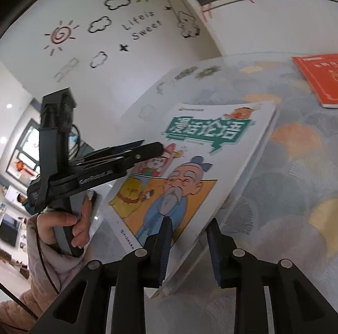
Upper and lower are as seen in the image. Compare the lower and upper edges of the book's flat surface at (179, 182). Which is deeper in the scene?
the upper edge

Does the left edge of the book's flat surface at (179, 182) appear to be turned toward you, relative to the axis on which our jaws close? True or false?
false

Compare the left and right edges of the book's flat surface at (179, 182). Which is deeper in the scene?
the left edge

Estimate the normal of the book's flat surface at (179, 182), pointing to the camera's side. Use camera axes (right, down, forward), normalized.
(-0.58, -0.56, -0.60)

